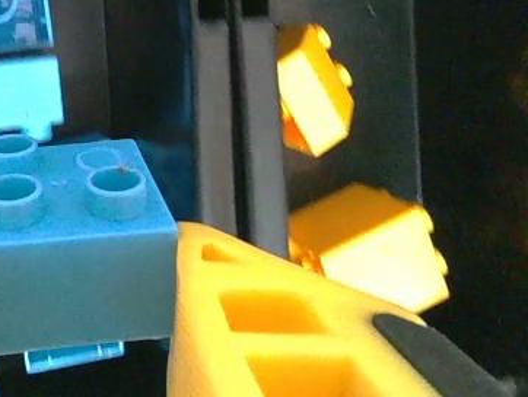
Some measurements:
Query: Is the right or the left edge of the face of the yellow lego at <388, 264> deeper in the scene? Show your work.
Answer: Normal (right, down, forward): [0.46, 0.25, -0.86]
Result: Right.
